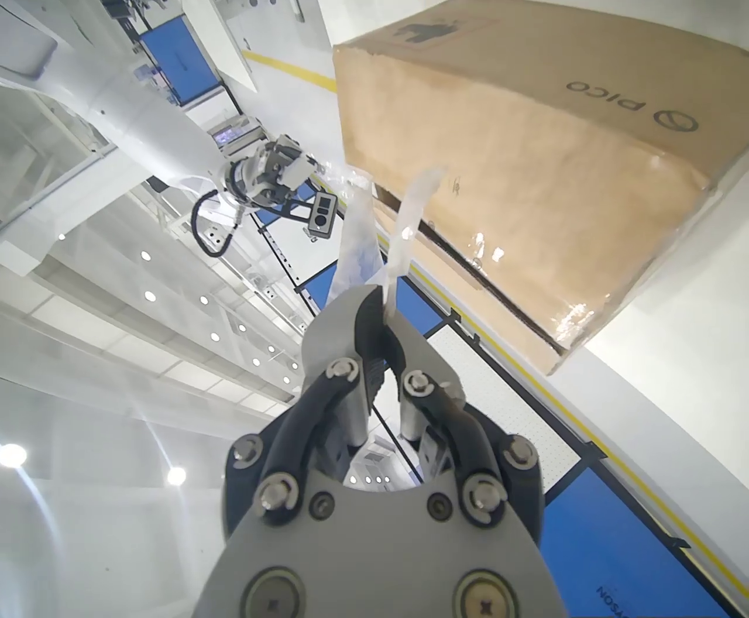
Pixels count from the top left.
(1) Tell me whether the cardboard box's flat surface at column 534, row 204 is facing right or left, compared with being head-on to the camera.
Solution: left
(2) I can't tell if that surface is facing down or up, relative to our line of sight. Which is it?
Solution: down
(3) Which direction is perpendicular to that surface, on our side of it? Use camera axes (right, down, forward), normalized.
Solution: x=-0.85, y=0.44, z=-0.28
